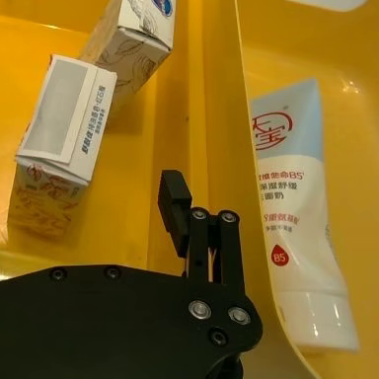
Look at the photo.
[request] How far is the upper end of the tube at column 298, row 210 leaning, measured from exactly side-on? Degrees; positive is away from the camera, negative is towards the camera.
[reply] 25
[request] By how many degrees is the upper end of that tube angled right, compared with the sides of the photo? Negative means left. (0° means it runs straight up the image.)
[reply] -8
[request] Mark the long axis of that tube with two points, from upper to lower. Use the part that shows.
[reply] column 281, row 85 and column 317, row 352
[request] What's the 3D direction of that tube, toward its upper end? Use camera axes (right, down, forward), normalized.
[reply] [0.03, -0.90, 0.43]
